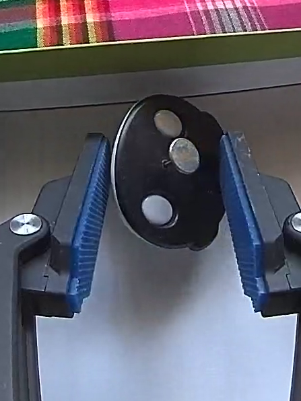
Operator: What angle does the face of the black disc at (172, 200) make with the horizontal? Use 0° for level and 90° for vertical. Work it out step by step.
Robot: Normal (right, down, forward): [0.39, 0.04, -0.92]
Up: [0.07, -0.25, -0.97]
Result: 25 degrees.
